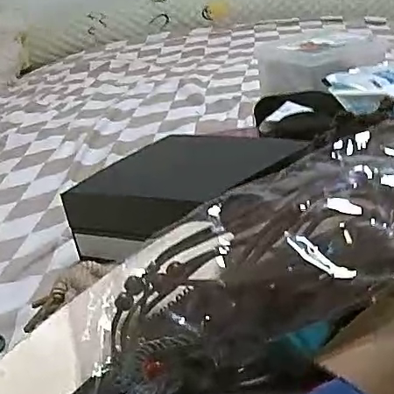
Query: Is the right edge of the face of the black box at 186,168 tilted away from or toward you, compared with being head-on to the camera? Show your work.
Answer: Normal (right, down, forward): (-0.18, -0.91, -0.38)
Result: toward me
